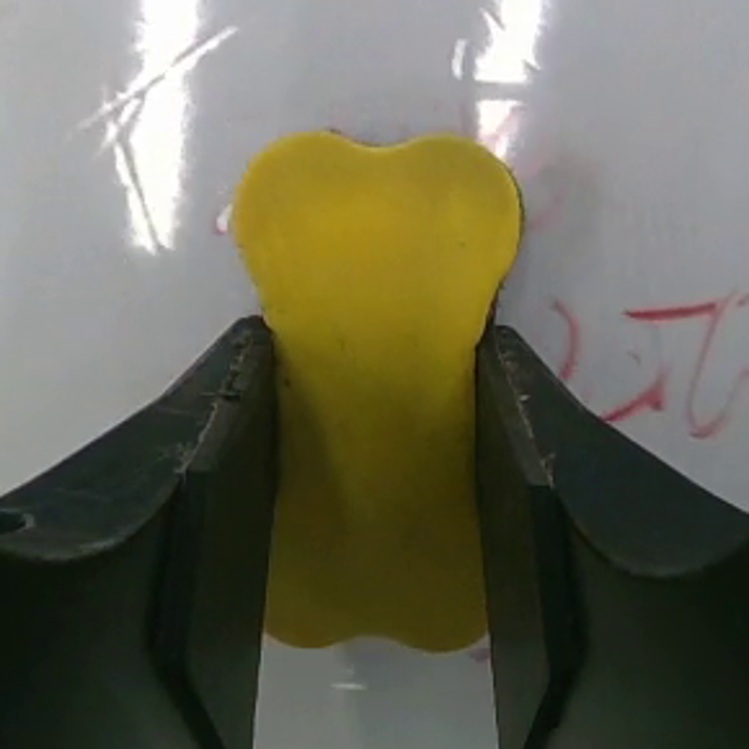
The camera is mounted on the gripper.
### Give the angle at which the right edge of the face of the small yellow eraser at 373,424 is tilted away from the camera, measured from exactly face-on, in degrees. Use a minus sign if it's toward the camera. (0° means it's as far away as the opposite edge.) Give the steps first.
Normal (right, down, forward): (-0.08, 0.32, -0.94)
Result: -5

